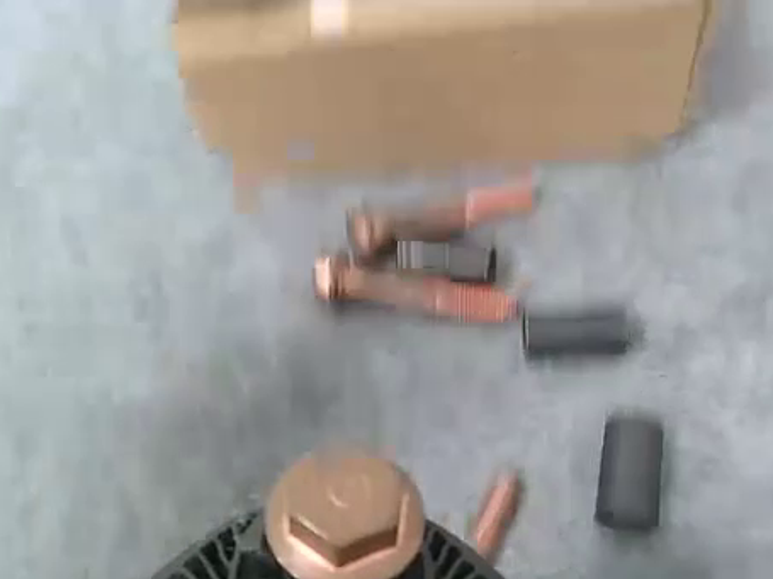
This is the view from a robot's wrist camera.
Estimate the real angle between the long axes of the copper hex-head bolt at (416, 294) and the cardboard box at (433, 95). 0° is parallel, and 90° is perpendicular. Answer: 11 deg
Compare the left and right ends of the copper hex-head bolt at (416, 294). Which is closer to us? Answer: right
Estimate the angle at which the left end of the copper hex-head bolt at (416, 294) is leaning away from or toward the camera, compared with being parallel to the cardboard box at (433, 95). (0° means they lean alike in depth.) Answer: 7 deg away
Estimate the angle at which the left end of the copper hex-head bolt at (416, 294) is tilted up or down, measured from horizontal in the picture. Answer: 10 deg up
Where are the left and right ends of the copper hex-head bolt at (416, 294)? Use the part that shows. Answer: (313, 275) and (519, 312)
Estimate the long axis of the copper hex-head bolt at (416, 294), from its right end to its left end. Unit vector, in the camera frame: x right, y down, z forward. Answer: x=-0.95, y=-0.17, z=0.27
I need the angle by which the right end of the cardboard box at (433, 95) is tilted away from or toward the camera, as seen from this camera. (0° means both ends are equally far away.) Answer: 6 deg toward
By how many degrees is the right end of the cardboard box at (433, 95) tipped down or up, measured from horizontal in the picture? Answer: 1 deg up
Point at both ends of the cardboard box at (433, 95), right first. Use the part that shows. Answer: (698, 90) and (179, 99)
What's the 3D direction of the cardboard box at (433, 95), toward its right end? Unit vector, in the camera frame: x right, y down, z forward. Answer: x=0.99, y=0.02, z=-0.15
